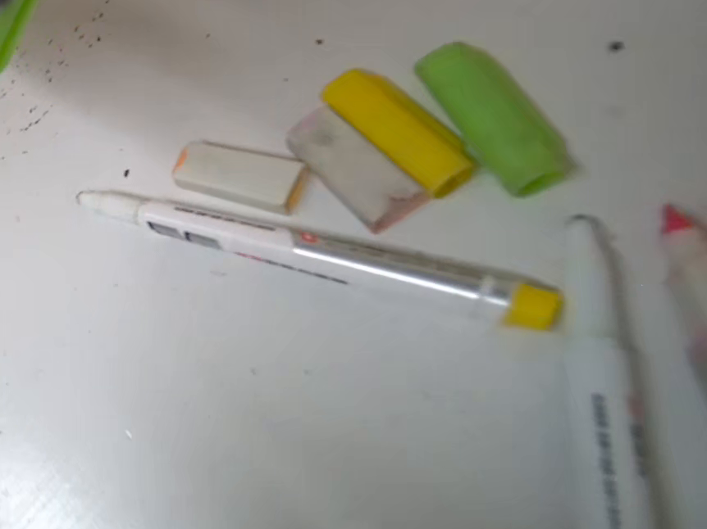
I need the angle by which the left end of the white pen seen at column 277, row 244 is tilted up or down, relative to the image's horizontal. up by 13 deg
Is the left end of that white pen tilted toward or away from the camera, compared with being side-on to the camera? away from the camera
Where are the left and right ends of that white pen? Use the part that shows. column 77, row 196 and column 558, row 311
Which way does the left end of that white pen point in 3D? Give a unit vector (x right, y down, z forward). (-0.95, -0.29, 0.08)
